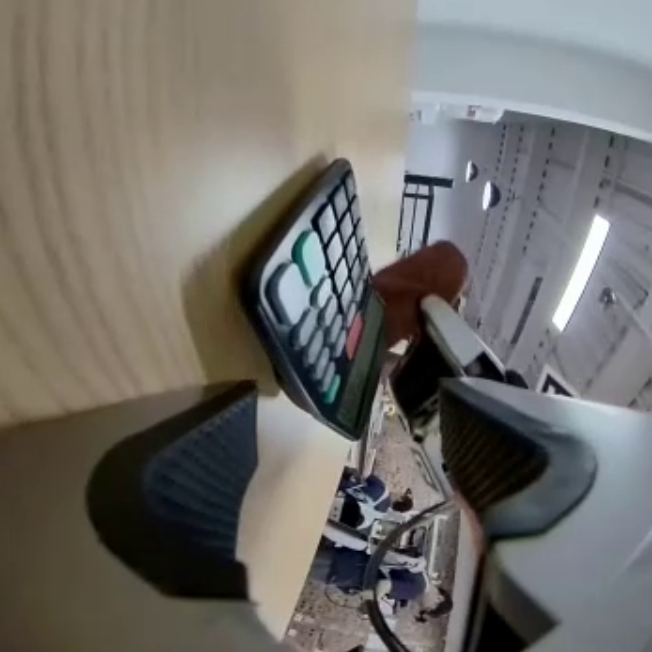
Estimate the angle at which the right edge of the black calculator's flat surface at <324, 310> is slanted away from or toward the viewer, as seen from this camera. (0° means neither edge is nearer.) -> 64 deg away
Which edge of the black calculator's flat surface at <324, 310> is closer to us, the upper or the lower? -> upper
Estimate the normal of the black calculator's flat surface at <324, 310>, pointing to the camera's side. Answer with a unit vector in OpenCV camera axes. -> [0.89, 0.12, -0.43]
